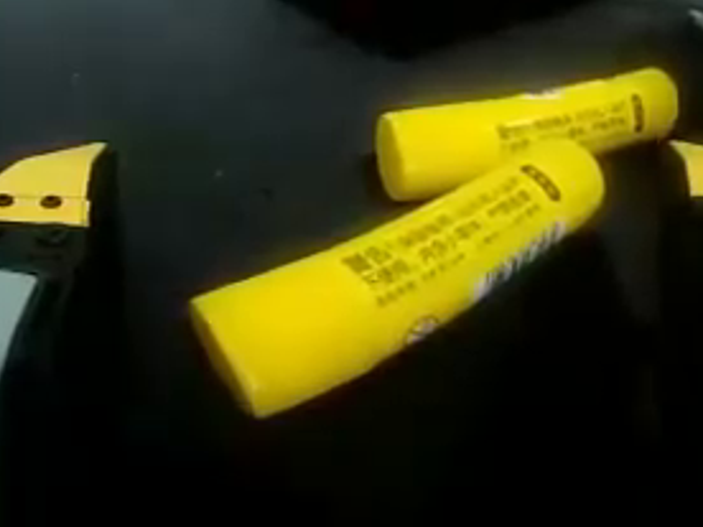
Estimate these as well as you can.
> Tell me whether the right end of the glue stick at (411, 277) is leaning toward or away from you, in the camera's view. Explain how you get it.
Ends: right (592, 157); left (212, 365)
Axis, left to right (right, down, forward): x=0.82, y=-0.42, z=0.39
Result: Away
